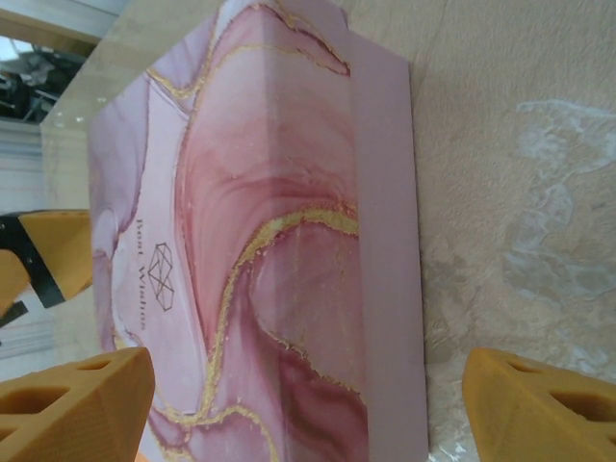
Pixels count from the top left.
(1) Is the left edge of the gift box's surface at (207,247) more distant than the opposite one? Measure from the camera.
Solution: yes
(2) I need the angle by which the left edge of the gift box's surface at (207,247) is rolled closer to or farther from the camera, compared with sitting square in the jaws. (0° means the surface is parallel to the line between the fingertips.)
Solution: farther from the camera by 44°
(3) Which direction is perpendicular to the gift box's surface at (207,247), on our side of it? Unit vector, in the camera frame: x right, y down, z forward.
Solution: [-0.70, 0.03, -0.71]
